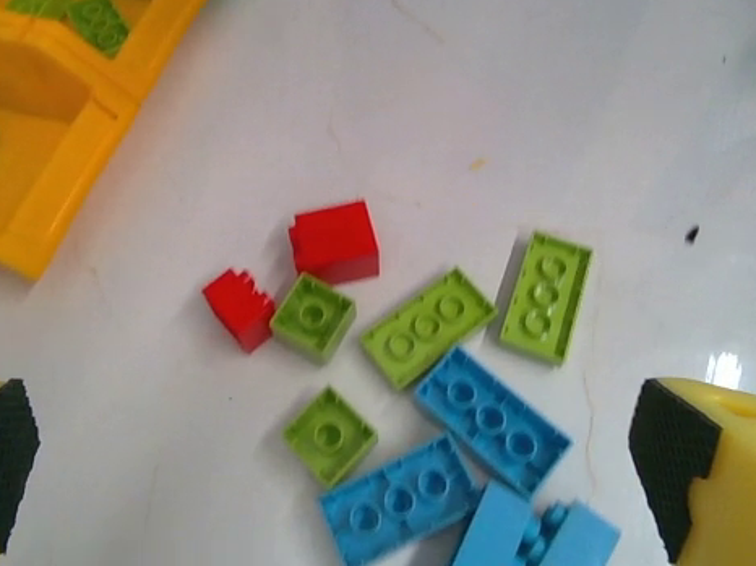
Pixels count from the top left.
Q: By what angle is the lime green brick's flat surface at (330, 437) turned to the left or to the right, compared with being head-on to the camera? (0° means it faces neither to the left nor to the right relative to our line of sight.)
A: 6° to the left
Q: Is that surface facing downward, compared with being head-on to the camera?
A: no
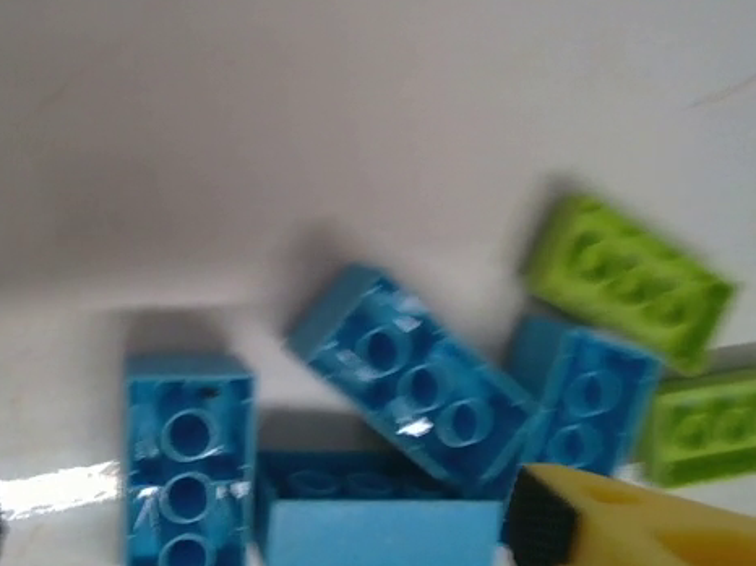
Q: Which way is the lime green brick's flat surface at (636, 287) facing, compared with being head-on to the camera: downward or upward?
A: downward
